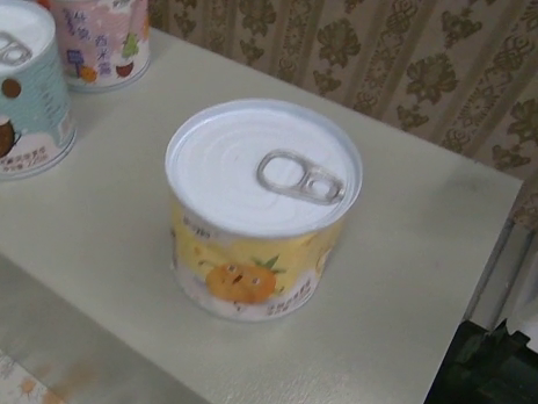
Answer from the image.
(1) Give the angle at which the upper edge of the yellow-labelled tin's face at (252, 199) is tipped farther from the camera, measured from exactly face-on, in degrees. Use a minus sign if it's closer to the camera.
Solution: 43
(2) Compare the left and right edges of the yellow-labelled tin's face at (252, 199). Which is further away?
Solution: the right edge
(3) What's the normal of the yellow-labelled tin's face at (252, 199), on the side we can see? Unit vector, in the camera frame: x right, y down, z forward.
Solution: [0.15, -0.67, -0.73]
